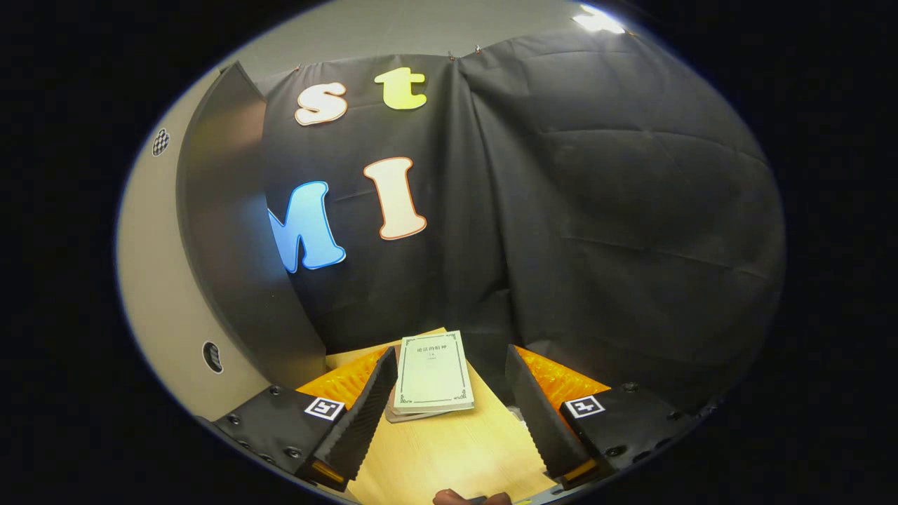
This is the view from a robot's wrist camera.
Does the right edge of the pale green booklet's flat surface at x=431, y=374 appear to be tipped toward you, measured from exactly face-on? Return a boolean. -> True
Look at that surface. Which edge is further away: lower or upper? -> The upper edge.
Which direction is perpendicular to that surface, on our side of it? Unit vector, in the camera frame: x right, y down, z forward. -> (-0.21, -0.90, -0.38)
